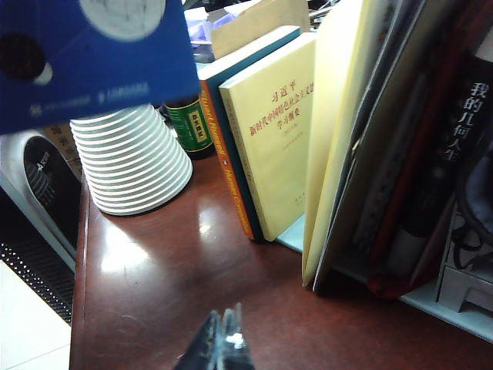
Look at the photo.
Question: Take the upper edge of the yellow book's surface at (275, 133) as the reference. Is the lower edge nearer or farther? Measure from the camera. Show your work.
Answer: Normal (right, down, forward): [0.64, 0.38, -0.67]
Result: Farther

